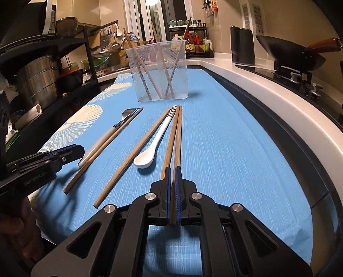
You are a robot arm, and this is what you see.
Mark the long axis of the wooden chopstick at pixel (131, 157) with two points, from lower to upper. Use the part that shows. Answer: (94, 207) and (170, 108)
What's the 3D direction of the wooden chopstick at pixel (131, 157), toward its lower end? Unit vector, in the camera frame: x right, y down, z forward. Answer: (-0.35, 0.60, -0.72)
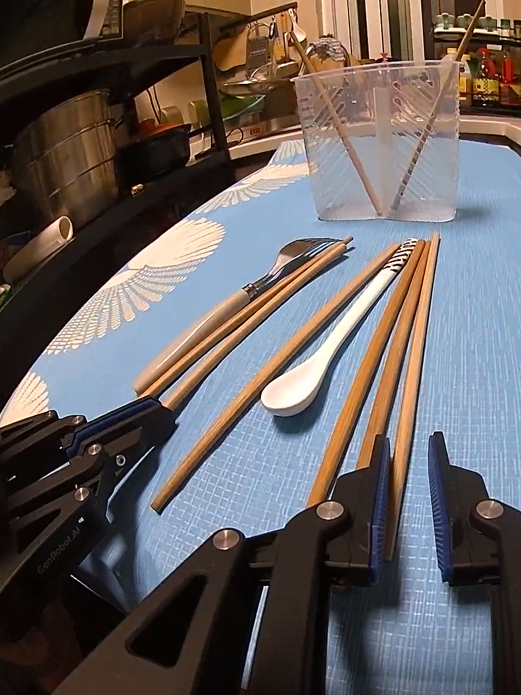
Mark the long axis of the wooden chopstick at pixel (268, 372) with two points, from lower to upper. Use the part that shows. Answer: (154, 510) and (399, 244)
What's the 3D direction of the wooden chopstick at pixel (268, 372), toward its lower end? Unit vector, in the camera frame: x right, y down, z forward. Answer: (-0.66, 0.63, -0.42)
